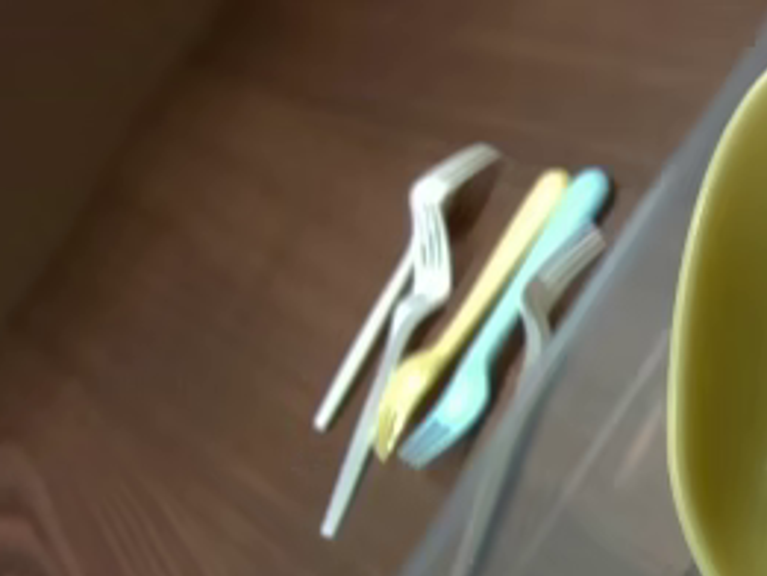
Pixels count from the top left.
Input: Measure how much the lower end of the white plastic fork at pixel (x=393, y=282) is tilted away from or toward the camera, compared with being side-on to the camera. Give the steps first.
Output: Ends: lower (x=319, y=430); upper (x=469, y=133)
Axis, upper to lower (right, down, forward): [-0.45, 0.89, 0.01]
Result: 0°
